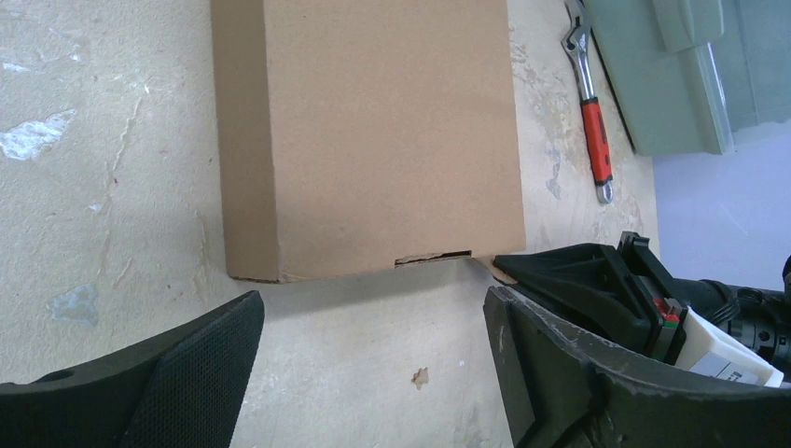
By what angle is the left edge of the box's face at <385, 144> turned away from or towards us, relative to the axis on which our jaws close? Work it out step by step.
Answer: Normal (right, down, forward): x=0.63, y=-0.06, z=-0.77
Line between the fingertips: x=1.00, y=0.01, z=0.00
Result: towards by 39°
